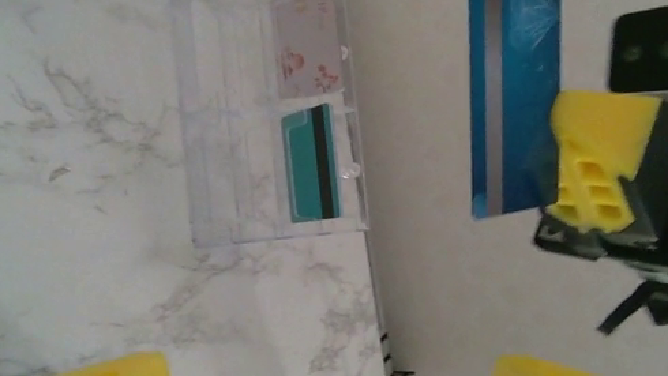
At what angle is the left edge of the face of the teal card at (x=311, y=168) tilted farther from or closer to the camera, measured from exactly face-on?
32 deg farther
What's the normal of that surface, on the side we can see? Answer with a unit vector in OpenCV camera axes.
x=-0.49, y=0.02, z=-0.87
